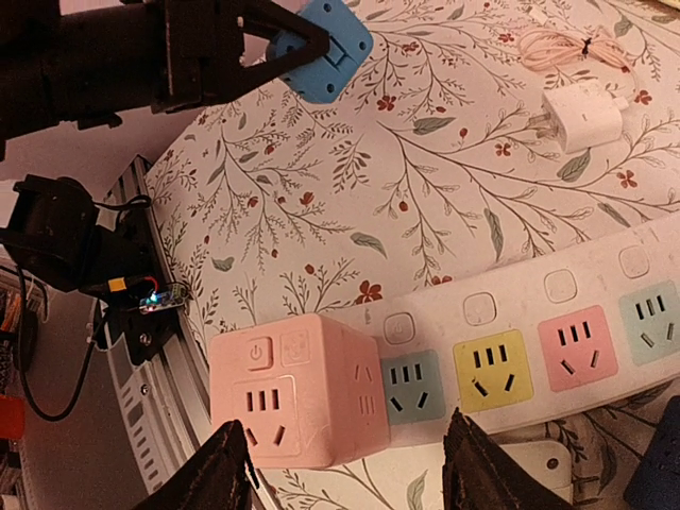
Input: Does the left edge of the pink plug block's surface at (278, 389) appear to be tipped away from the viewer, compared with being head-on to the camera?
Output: Yes.
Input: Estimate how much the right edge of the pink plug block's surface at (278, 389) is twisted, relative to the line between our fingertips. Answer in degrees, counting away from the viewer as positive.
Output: -23
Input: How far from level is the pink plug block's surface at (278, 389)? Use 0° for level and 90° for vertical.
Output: 1°.
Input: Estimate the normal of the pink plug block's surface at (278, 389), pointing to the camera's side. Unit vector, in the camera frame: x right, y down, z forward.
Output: [-0.42, -0.38, -0.82]
